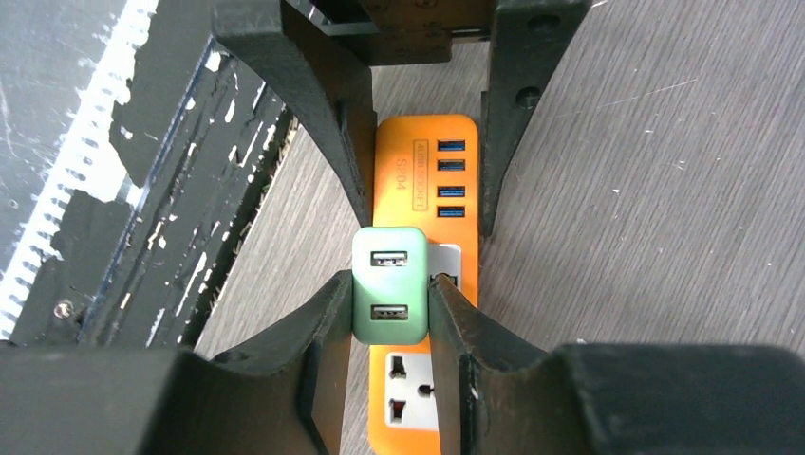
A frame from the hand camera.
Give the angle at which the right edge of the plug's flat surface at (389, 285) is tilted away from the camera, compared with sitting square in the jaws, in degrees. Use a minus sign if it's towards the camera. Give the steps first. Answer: Normal (right, down, forward): (-0.06, -0.12, -0.99)
Line between the fingertips: (1.00, 0.00, 0.02)
Result: -4
